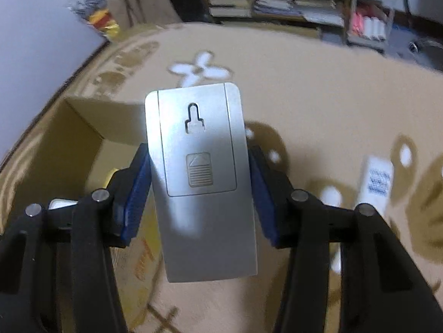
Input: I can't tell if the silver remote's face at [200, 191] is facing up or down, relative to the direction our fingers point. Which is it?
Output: up
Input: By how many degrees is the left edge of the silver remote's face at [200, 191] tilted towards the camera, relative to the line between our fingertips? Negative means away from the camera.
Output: -4
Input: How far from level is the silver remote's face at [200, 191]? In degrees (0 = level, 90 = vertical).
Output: 29°
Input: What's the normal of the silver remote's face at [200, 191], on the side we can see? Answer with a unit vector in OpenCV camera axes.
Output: [0.04, 0.04, -1.00]
